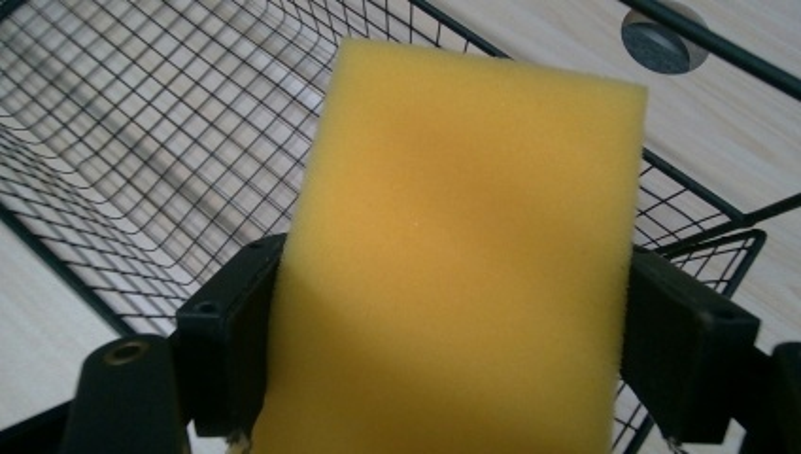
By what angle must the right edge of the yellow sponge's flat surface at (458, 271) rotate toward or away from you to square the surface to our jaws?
turn it 3° away from me
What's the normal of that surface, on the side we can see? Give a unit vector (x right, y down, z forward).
[-0.04, -0.11, -0.99]
